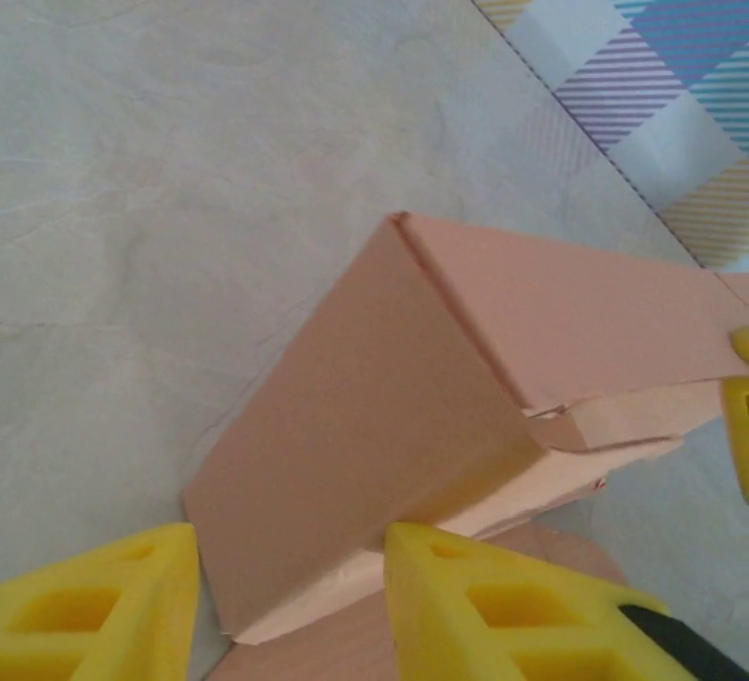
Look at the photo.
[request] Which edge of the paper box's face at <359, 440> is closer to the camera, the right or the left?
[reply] Right.
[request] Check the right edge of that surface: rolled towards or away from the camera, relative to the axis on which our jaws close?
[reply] Towards.
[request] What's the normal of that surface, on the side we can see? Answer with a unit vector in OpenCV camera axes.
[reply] (-0.71, 0.01, -0.70)
